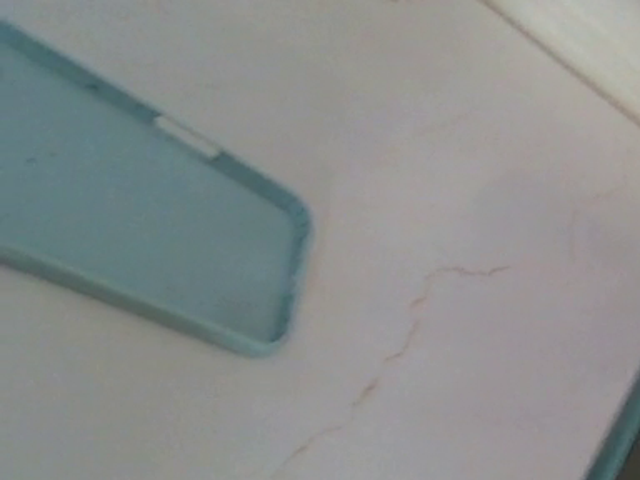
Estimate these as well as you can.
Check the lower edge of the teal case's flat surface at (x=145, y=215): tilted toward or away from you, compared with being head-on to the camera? Toward
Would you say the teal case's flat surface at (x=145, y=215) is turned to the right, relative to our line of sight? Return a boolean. True
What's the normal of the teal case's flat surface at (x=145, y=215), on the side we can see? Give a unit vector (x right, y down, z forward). (0.54, -0.46, -0.71)
